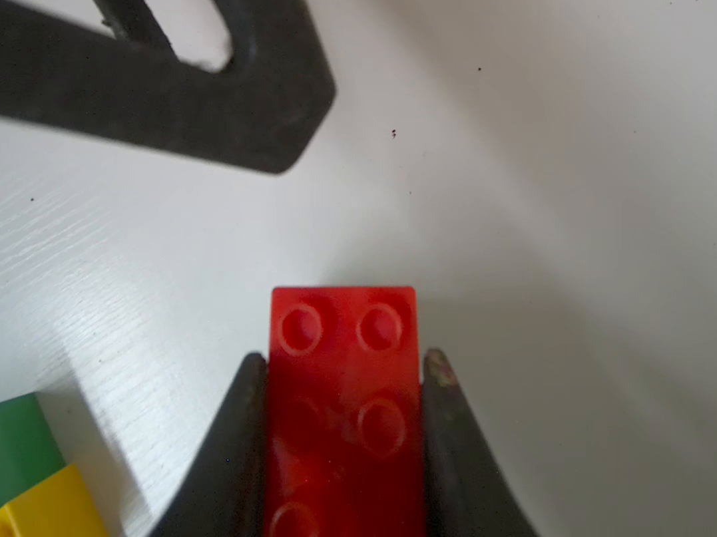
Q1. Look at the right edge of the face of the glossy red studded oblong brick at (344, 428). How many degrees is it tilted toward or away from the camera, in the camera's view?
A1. Toward the camera by 5°.

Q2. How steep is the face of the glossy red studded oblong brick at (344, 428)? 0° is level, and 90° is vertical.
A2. 7°.

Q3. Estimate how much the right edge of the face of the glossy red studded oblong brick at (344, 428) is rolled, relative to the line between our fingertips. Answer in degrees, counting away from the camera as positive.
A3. -5

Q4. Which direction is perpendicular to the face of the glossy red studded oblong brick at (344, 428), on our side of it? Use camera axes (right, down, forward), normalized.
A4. [-0.05, -0.06, -1.00]

